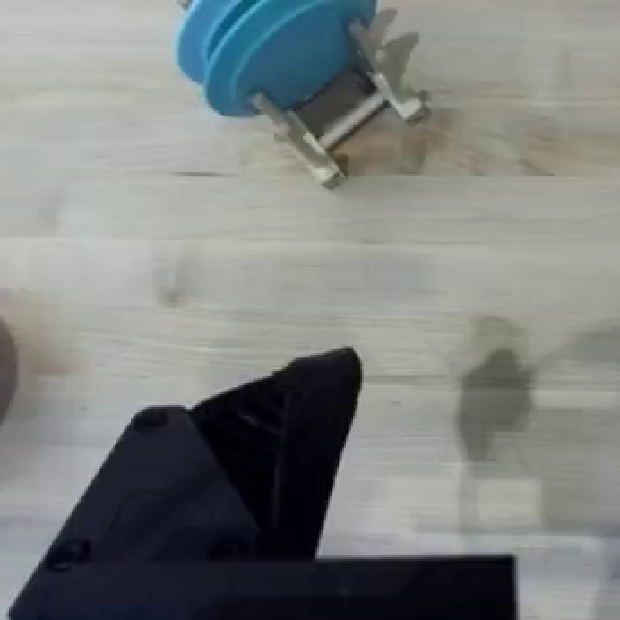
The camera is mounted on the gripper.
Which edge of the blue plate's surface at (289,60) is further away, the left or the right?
the right edge
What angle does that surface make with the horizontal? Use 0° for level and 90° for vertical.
82°
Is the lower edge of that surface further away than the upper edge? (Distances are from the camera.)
yep
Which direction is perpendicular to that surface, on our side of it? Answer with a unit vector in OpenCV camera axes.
x=0.59, y=0.79, z=-0.15
